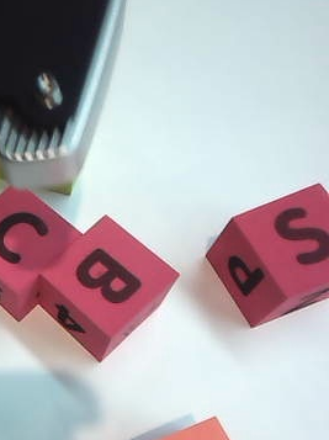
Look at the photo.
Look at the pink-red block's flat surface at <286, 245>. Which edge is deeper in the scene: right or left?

Right.

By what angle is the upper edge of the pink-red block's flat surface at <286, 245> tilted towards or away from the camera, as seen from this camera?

Away by 26°.

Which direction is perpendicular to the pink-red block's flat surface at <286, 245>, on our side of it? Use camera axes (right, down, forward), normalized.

[0.17, -0.46, -0.87]

